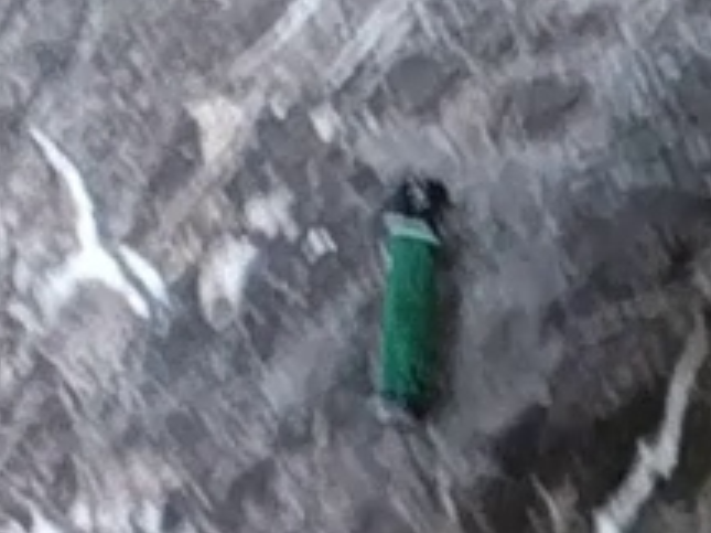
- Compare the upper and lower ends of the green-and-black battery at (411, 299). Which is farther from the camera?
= Upper
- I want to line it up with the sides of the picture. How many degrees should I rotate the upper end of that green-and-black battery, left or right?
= Turn it 2° left
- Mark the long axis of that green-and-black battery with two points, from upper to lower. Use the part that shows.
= (418, 179) and (408, 418)
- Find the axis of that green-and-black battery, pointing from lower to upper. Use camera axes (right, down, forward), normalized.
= [0.05, -0.96, 0.26]
